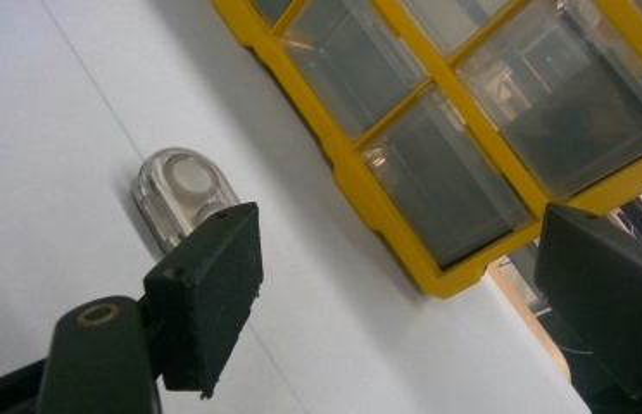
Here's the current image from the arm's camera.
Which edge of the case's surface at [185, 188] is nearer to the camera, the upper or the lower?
Lower
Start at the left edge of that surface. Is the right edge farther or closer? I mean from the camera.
Farther
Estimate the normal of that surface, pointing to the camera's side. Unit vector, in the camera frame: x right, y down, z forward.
x=0.63, y=-0.50, z=-0.60
